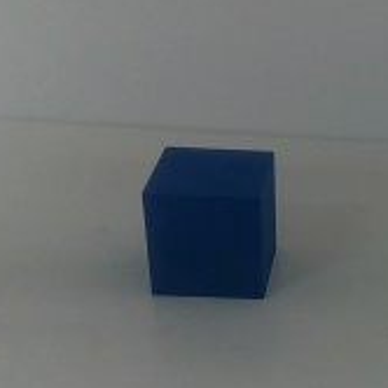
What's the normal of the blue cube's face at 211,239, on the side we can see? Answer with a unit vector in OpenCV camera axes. [-0.13, 0.48, -0.87]
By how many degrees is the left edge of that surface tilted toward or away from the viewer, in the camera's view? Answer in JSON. {"direction": "away", "degrees": 8}
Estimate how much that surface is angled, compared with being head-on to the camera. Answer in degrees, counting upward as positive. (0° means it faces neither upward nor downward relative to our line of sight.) -31
